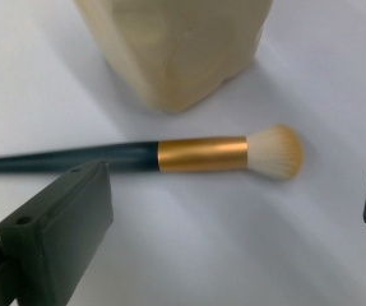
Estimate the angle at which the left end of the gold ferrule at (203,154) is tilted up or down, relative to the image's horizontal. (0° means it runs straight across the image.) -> 4° down.
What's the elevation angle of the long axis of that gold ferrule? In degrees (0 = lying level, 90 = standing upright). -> 6°.
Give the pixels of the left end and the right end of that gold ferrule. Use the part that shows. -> (159,157) and (247,152)
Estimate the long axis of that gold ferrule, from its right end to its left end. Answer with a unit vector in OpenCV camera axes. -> [-0.99, 0.06, 0.15]
